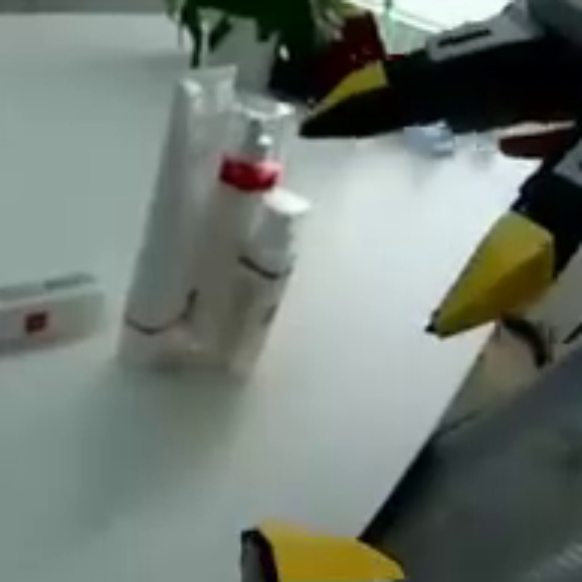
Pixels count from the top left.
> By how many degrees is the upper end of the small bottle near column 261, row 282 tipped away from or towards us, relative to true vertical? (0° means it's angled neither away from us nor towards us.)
away by 3°
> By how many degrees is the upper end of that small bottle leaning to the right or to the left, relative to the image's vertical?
right by 16°
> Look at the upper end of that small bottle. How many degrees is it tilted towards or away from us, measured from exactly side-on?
towards by 26°
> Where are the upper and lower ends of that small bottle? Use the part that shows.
column 285, row 190 and column 234, row 372
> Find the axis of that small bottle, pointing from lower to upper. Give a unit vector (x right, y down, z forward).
x=0.27, y=-0.86, z=-0.43
